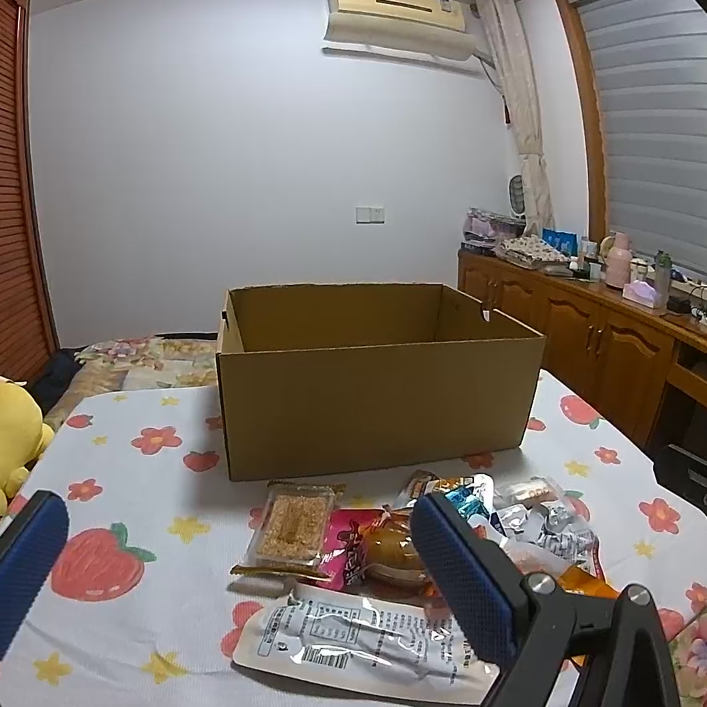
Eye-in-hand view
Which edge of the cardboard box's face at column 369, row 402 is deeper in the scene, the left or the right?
Right
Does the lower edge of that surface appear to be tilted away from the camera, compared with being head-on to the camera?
Yes
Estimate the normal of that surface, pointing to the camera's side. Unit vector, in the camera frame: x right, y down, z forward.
(0.26, 0.39, -0.88)
